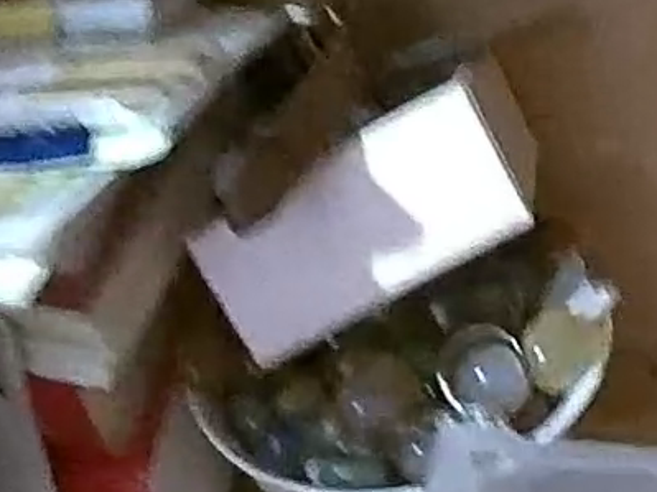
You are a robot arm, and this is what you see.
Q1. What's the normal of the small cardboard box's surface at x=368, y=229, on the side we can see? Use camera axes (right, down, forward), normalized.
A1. (-0.19, 0.34, -0.92)

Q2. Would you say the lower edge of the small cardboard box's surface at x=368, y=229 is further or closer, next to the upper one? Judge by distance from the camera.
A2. Further

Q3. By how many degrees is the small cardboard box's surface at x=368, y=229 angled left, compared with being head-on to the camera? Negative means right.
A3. 9

